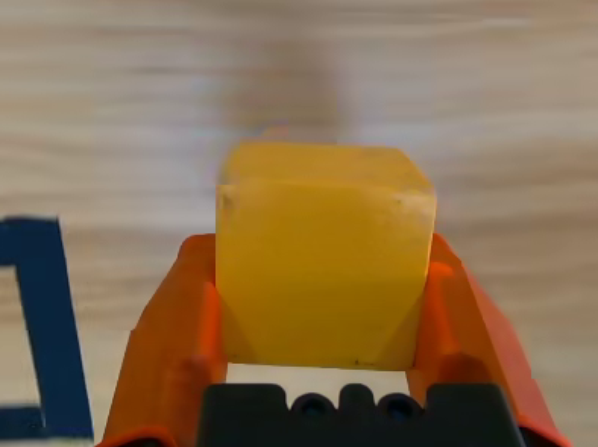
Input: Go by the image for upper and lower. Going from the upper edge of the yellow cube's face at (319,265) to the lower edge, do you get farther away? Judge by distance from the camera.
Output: Yep.
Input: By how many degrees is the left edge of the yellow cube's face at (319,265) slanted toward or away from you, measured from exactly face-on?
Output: 2 deg toward me.
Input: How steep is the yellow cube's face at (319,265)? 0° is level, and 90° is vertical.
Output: 3 deg.
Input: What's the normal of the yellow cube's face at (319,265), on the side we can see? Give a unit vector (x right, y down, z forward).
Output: [0.00, 0.34, -0.94]
